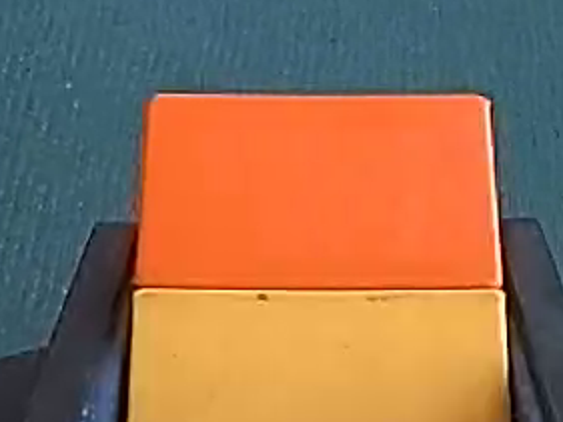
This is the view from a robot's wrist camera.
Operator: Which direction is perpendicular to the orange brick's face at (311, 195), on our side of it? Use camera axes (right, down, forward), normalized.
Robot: [-0.02, -0.44, -0.90]
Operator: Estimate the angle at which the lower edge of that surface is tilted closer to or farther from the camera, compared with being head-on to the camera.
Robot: Closer by 27°
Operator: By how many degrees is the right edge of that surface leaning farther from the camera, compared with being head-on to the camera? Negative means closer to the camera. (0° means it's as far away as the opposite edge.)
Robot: 0
